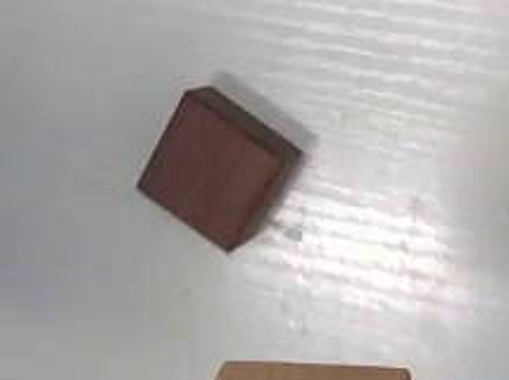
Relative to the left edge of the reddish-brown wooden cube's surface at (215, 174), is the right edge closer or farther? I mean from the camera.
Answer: Closer.
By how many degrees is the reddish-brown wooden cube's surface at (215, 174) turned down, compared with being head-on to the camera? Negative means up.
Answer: 10
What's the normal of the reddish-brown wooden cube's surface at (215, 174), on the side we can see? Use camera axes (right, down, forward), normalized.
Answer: [-0.35, 0.17, -0.92]
